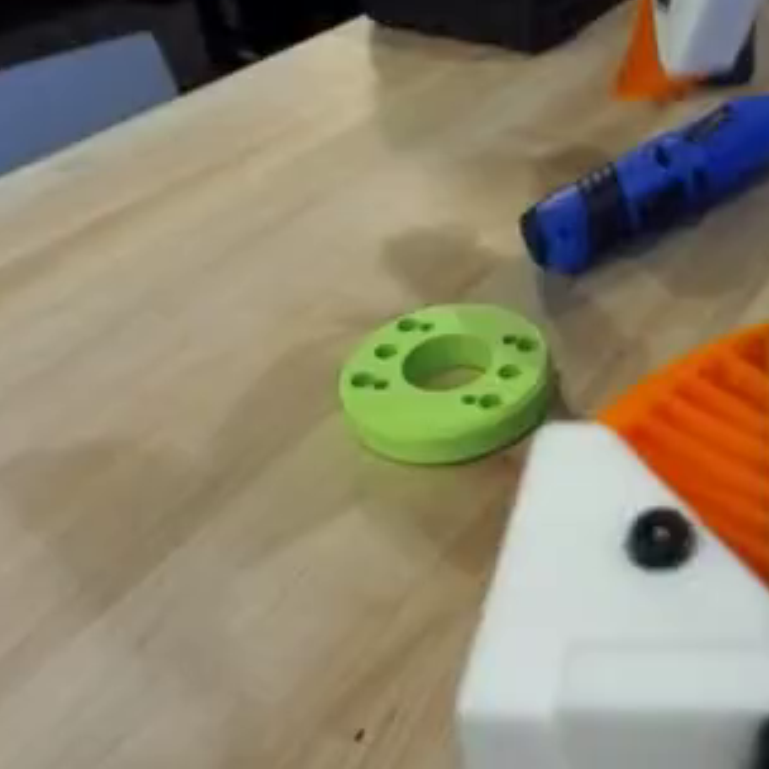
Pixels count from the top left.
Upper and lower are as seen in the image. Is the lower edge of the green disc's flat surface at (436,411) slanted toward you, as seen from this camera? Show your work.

Normal (right, down, forward): x=-0.22, y=-0.74, z=-0.64
Result: yep

